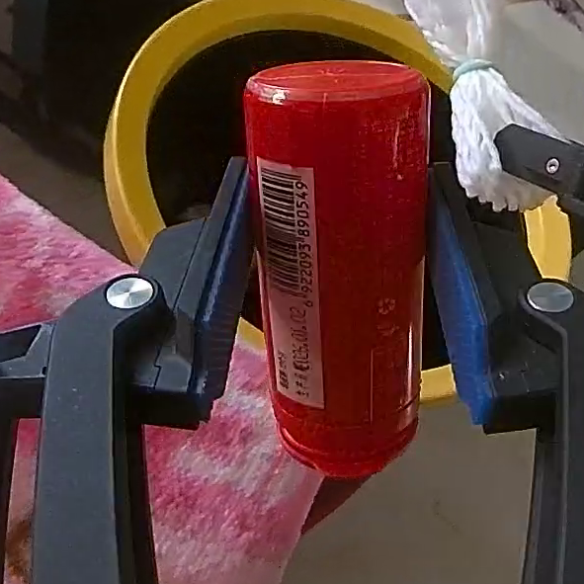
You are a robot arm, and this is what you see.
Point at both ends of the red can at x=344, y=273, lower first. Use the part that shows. x=349, y=480 and x=339, y=61
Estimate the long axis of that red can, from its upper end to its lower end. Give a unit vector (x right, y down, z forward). (0.04, 0.88, 0.47)
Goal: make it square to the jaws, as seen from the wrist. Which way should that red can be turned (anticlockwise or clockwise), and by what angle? turn it 2° clockwise
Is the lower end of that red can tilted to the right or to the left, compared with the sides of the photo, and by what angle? 1° to the right
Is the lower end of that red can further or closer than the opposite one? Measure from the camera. further
